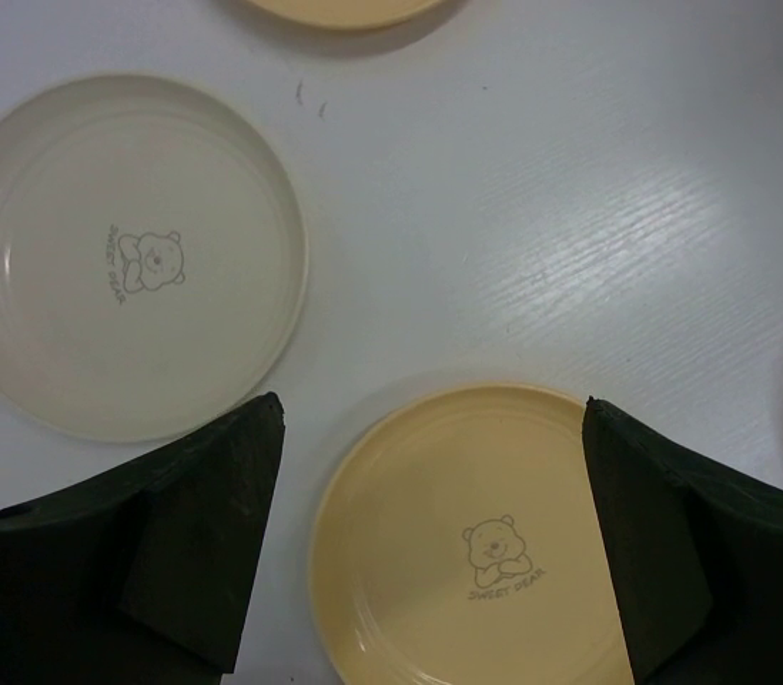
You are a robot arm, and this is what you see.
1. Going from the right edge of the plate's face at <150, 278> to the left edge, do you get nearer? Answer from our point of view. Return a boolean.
False
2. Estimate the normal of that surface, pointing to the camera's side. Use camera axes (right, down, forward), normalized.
(-0.10, -0.02, -0.99)
